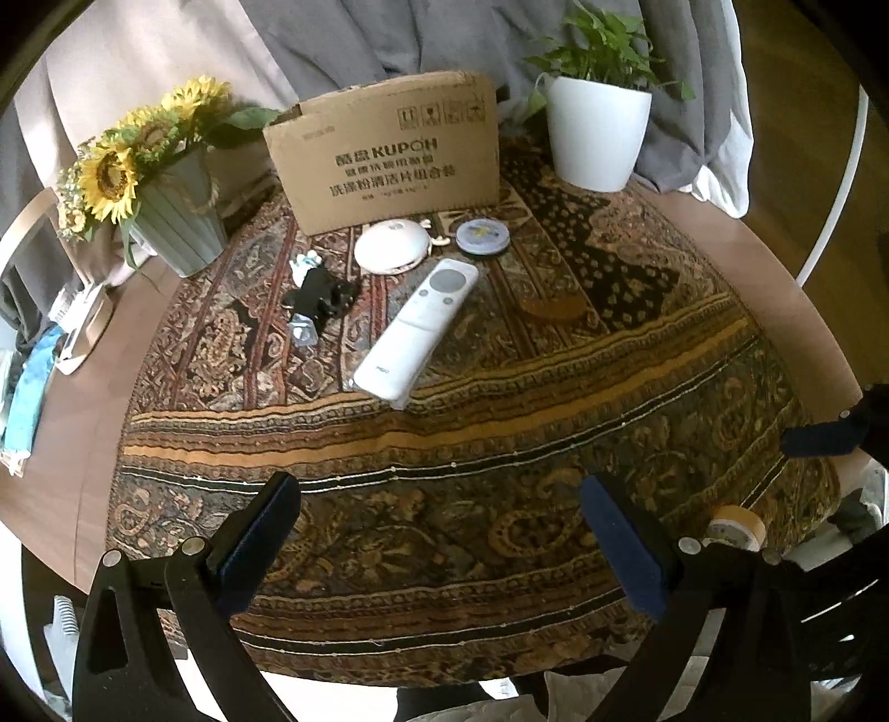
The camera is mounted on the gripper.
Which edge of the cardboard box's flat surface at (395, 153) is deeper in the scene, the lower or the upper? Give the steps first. Normal (right, down, forward): (0.08, 0.82, -0.56)
Result: Lower
